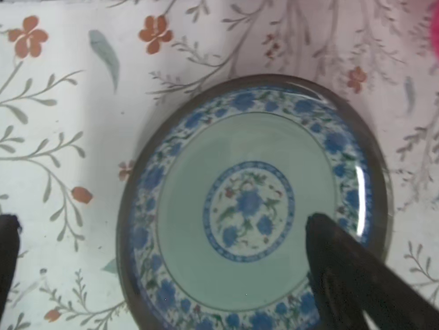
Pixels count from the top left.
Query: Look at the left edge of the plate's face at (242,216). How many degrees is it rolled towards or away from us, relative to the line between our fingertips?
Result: towards by 10 degrees
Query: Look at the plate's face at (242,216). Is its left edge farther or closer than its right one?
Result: closer
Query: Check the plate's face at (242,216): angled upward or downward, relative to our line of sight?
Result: down
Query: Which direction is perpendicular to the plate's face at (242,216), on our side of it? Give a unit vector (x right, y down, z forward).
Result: [0.30, 0.35, -0.89]
